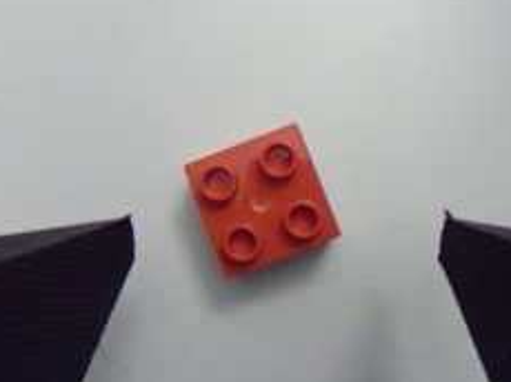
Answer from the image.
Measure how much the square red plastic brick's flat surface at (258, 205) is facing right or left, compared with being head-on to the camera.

2 deg left.

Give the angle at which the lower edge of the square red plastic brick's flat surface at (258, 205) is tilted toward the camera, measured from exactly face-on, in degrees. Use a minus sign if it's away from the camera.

0

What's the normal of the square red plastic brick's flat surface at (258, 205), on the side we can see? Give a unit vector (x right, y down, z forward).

(-0.04, -0.03, -1.00)

